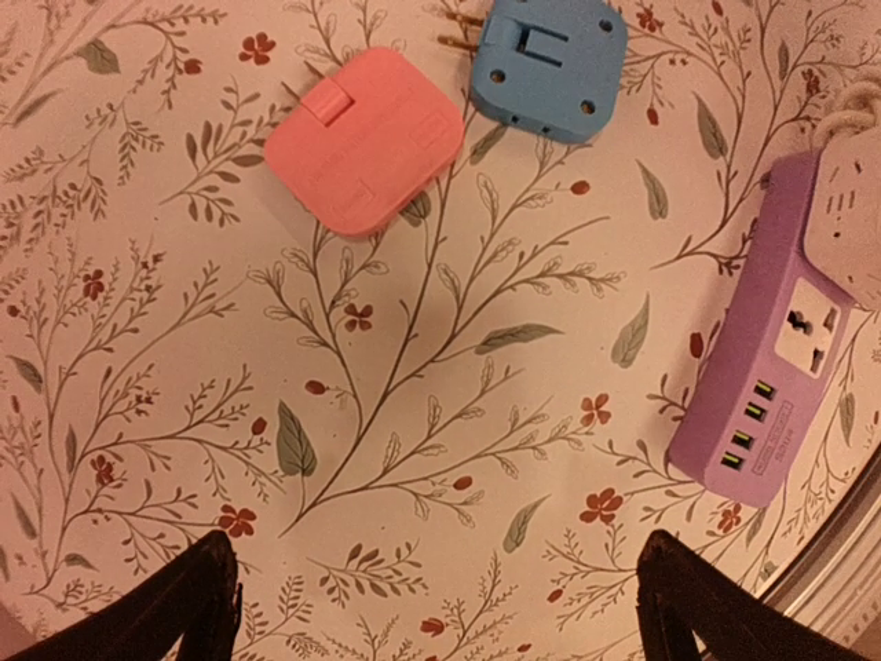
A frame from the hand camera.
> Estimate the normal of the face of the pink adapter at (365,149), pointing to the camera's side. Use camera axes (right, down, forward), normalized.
[0.03, 0.11, -0.99]
